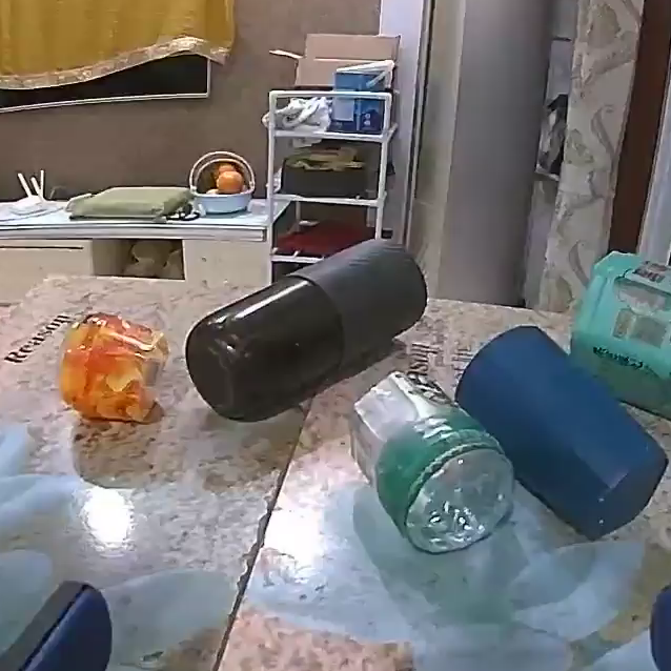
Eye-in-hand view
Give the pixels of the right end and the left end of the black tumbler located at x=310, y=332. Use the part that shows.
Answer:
x=422, y=274 and x=199, y=394
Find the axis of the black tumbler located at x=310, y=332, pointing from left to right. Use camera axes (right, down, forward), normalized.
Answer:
(0.72, -0.40, 0.57)
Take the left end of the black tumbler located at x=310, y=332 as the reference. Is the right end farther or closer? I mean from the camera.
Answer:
Farther
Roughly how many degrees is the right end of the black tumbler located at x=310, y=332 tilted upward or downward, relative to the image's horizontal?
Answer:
Up by 28 deg
